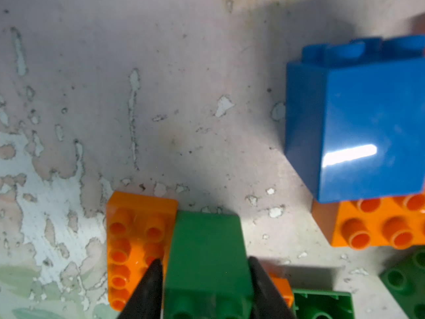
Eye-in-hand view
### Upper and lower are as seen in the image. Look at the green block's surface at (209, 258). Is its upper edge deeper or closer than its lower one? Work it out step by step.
Normal (right, down, forward): x=0.10, y=-0.93, z=-0.37
Result: deeper

